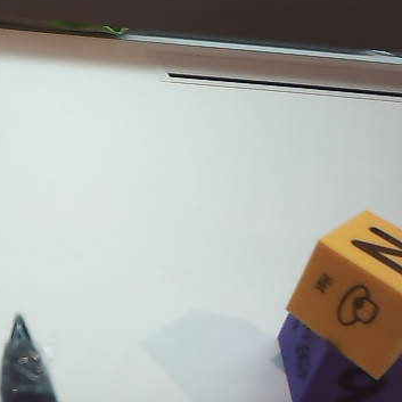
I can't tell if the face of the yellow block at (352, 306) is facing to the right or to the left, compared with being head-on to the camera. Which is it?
to the left
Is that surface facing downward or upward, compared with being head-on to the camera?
downward
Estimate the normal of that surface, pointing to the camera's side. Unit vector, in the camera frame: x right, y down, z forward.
[-0.60, 0.28, -0.75]
